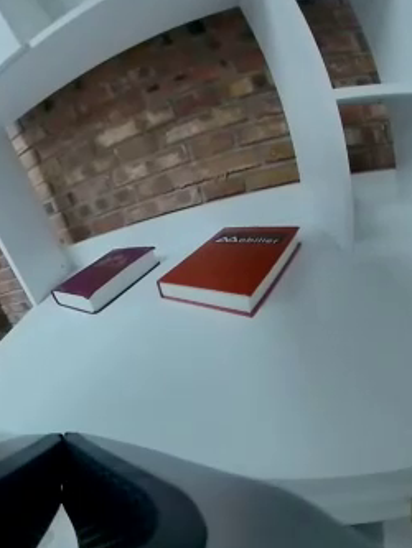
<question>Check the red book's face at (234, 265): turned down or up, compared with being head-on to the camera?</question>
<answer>up</answer>
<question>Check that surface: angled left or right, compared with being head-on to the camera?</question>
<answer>left</answer>
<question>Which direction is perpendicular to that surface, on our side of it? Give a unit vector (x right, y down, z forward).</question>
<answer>[-0.18, -0.87, -0.47]</answer>
